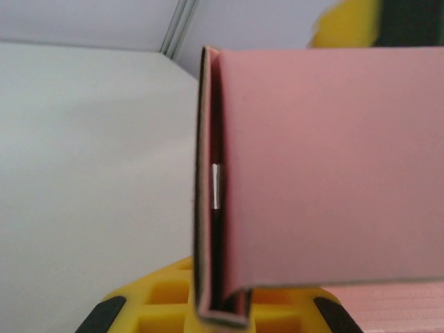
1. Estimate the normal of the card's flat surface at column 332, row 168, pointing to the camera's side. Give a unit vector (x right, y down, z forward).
[-0.01, -0.45, -0.89]
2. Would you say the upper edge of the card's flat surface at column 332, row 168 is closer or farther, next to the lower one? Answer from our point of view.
Farther.
